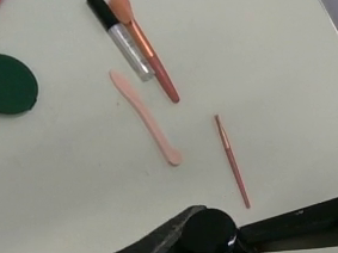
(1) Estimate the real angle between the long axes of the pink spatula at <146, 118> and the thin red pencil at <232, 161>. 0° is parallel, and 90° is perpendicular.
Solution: 17°.
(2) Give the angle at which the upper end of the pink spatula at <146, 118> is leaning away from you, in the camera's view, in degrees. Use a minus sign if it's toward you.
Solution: 6
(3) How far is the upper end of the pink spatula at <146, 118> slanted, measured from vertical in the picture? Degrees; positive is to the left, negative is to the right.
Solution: 34
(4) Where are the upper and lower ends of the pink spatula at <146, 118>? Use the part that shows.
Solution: <113, 69> and <178, 165>
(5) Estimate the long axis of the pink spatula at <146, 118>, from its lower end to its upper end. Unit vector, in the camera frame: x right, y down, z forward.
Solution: (-0.54, -0.84, 0.07)
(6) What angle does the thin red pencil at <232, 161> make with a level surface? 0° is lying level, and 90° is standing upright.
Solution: 0°.
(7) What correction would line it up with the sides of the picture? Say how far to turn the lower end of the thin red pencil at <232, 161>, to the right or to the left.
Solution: Turn it to the left by 19°.
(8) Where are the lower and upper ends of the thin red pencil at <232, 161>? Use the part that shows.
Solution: <248, 208> and <216, 114>
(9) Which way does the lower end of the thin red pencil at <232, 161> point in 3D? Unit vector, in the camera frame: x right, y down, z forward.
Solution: (0.30, 0.93, -0.21)
